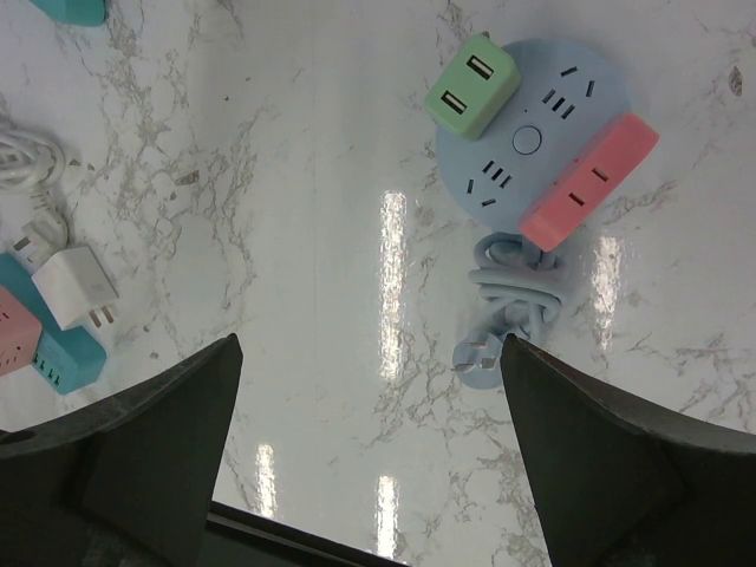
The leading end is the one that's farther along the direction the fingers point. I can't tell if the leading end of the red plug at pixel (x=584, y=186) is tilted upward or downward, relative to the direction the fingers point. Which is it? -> Up
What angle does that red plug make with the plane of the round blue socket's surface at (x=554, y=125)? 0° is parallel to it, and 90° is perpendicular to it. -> 0°
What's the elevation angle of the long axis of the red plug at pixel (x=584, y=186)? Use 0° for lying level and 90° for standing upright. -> 1°
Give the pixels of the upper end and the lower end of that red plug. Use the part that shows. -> (x=645, y=123) and (x=530, y=241)
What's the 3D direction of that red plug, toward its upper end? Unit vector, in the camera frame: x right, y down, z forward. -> x=0.60, y=-0.70, z=-0.39
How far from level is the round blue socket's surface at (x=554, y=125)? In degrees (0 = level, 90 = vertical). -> 3°
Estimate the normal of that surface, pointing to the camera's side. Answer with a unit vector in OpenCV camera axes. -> x=-0.37, y=0.18, z=-0.91
